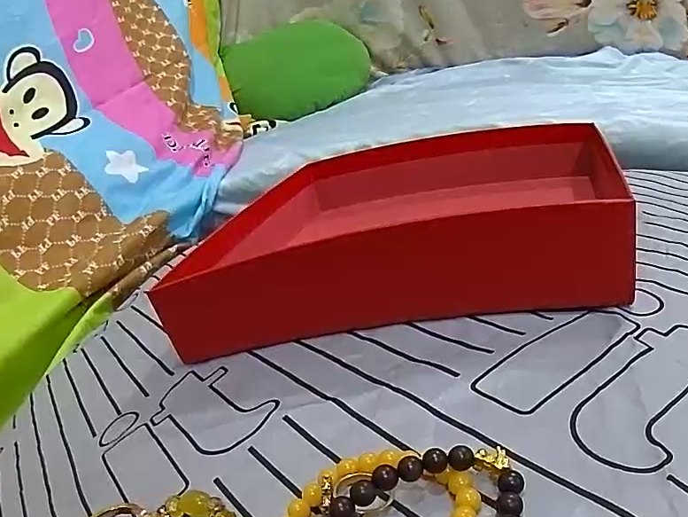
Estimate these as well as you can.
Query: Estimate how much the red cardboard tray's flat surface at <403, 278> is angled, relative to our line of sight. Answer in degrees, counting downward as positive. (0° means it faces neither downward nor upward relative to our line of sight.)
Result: 28
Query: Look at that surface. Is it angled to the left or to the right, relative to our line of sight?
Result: To the left.
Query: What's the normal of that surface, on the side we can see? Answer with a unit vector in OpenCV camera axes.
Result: x=-0.26, y=0.43, z=-0.87
